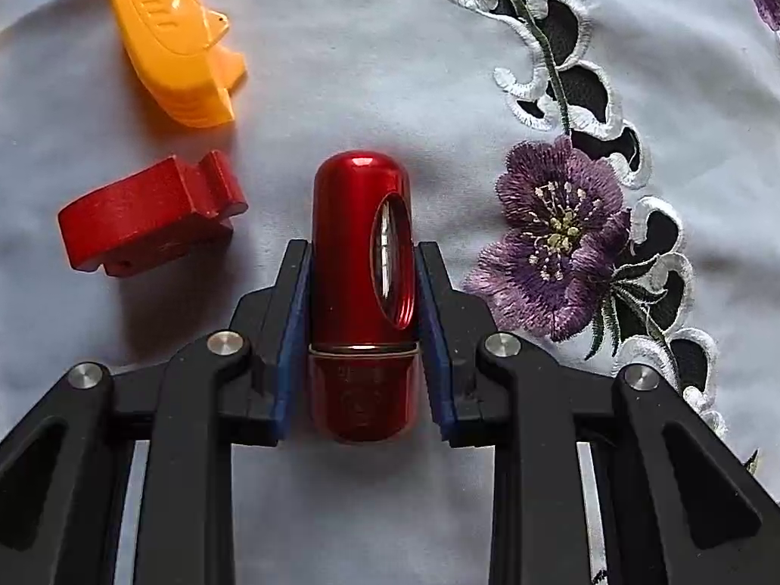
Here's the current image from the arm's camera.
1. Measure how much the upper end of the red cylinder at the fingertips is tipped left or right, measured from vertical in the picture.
1° left
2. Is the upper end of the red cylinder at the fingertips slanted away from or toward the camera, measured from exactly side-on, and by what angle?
1° away
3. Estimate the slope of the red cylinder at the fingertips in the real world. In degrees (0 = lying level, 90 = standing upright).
2°
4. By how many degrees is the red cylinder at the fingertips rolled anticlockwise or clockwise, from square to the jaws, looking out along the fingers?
1° anticlockwise
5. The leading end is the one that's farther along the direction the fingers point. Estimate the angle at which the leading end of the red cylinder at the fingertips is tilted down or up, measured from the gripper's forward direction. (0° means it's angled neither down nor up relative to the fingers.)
54° up
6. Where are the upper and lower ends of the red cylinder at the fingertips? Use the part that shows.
361,150 and 366,441
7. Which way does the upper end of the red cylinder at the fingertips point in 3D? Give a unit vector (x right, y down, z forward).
x=-0.03, y=-1.00, z=0.03
